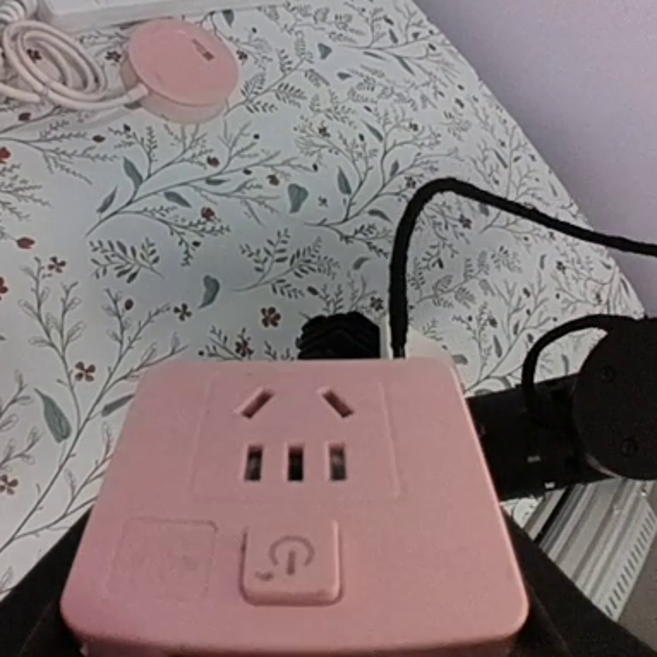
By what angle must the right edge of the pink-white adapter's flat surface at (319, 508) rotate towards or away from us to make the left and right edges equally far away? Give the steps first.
Normal (right, down, forward): x=0.06, y=-0.80, z=-0.59
Result: turn it towards us by 4°
